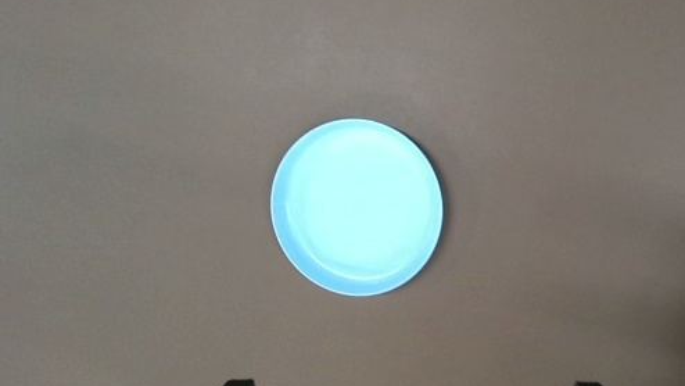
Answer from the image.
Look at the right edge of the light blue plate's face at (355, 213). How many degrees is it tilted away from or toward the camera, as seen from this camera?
18 degrees toward.
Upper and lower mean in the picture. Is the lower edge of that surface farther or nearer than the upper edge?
Farther.
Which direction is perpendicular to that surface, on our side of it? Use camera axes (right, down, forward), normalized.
[-0.33, 0.11, -0.94]
